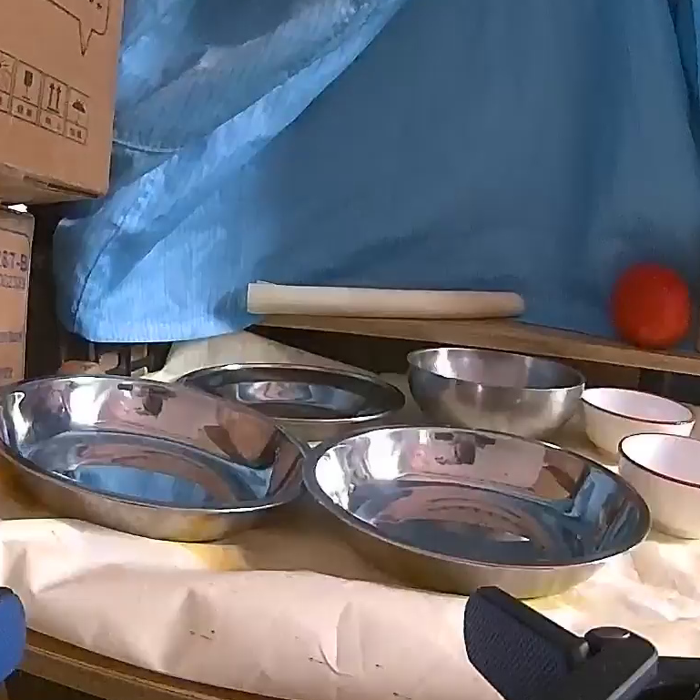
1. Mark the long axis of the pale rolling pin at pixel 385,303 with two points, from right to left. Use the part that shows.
523,309 and 247,300
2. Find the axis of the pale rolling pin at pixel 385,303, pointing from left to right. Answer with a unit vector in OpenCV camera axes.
(0.98, 0.01, 0.20)
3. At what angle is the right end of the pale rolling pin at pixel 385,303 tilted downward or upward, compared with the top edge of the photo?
downward by 2 deg
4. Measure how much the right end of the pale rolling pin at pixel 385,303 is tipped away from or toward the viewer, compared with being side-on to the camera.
away from the viewer by 15 deg
